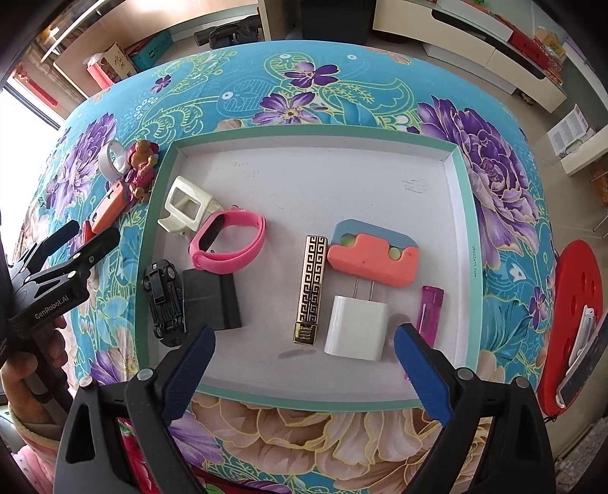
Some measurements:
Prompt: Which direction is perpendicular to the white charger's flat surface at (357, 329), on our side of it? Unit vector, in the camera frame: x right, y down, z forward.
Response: [-0.08, -0.21, -0.97]

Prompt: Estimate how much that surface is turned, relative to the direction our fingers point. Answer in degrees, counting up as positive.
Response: 24

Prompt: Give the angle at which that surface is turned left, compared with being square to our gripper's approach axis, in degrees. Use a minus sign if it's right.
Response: 5

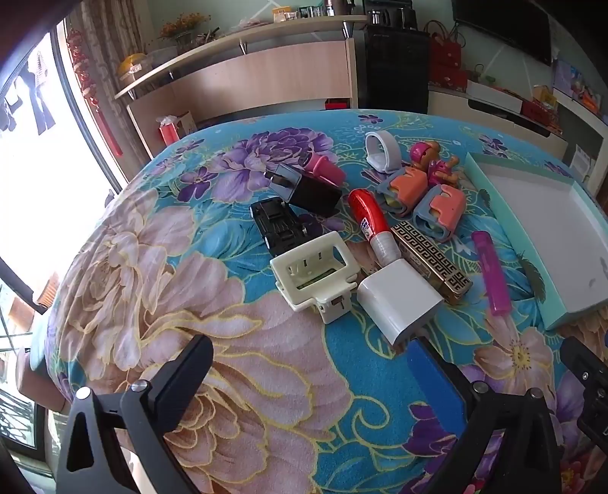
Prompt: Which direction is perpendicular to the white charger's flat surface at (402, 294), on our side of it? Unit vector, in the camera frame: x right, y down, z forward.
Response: [-0.22, -0.68, -0.70]

